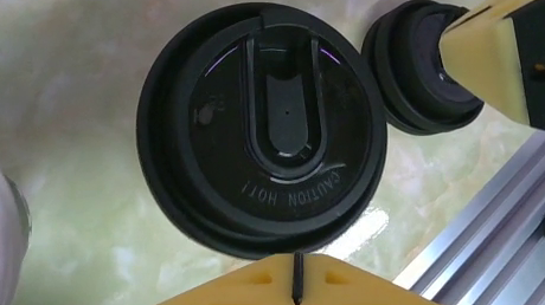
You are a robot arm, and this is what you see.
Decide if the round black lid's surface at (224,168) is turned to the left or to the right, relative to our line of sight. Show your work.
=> Normal (right, down, forward): [0.30, -0.06, -0.95]
Result: To the right
